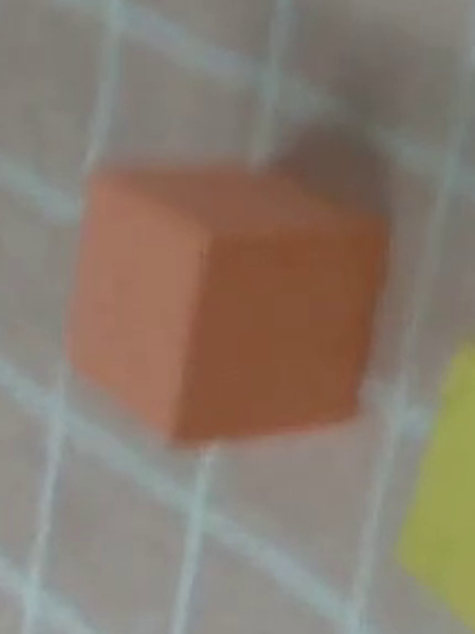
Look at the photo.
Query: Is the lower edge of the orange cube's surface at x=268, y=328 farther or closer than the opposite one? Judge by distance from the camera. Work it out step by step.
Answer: Normal (right, down, forward): (0.53, 0.39, -0.75)
Result: farther
